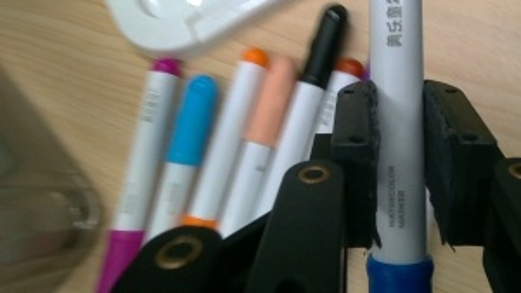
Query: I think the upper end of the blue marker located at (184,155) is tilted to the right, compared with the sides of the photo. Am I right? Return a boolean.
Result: true
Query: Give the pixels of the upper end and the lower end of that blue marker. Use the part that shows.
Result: (207,76) and (159,243)
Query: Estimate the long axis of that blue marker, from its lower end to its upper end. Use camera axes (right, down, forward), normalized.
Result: (0.21, -0.98, 0.03)
